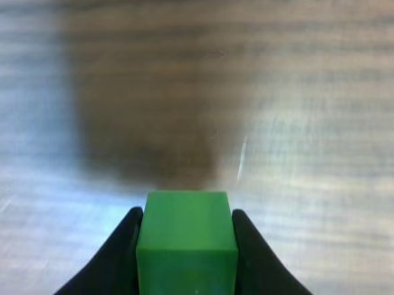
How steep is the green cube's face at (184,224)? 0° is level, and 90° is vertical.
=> 82°
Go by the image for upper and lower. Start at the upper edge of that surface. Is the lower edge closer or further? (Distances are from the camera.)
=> closer
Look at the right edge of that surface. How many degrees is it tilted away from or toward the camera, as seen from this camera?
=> away by 2°
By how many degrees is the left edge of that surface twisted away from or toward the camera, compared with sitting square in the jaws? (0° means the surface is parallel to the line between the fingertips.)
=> toward by 1°
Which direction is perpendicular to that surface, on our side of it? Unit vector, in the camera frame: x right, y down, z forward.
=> (0.05, -0.85, -0.52)
